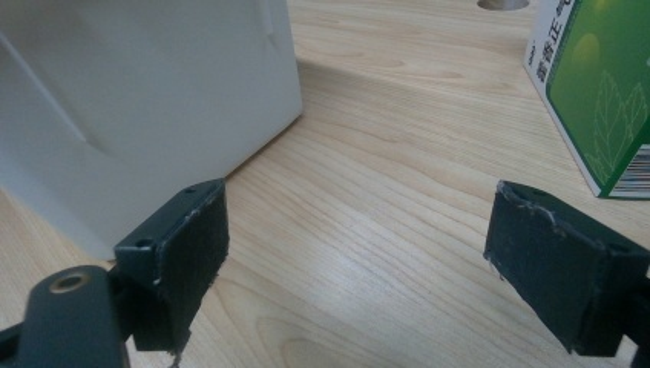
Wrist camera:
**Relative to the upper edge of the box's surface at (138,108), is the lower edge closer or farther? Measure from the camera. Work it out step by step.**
Normal (right, down, forward): [0.77, 0.43, -0.47]
Result: farther

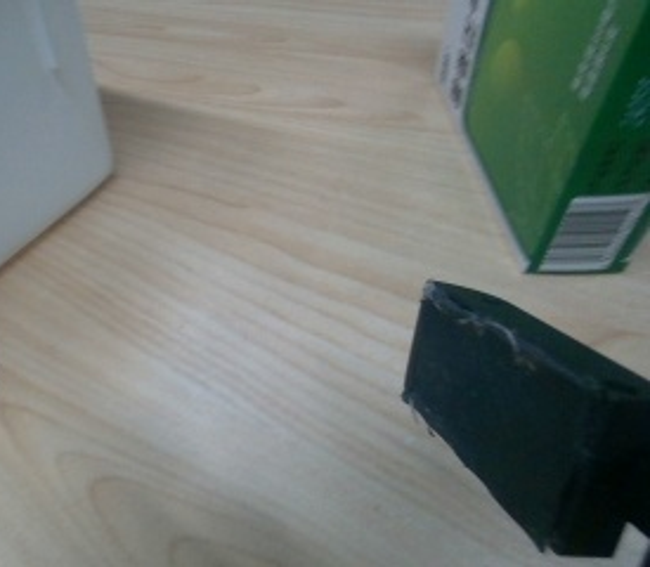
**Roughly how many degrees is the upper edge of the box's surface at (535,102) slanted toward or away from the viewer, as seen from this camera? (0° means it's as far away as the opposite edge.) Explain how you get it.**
Normal (right, down, forward): [-1.00, 0.04, -0.08]
Result: toward by 3°

